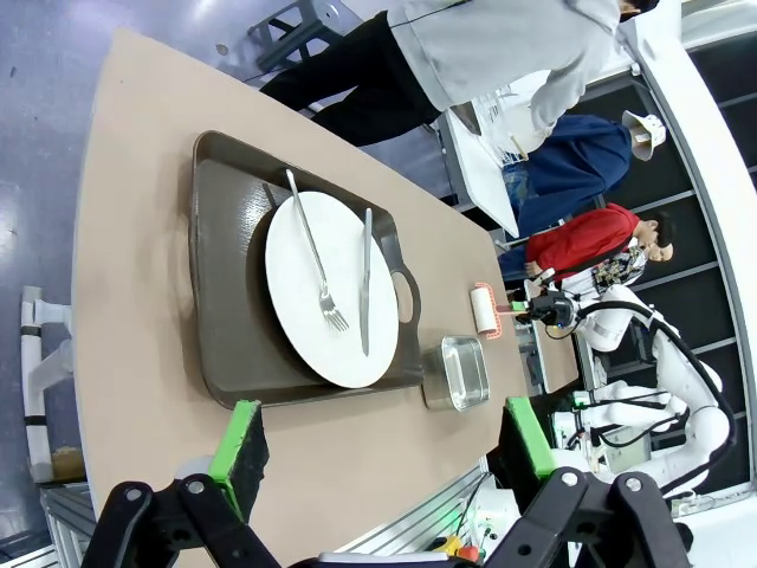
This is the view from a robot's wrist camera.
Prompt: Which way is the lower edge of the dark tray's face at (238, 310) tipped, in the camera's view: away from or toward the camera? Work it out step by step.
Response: Normal (right, down, forward): x=0.78, y=-0.27, z=-0.57
Result: toward

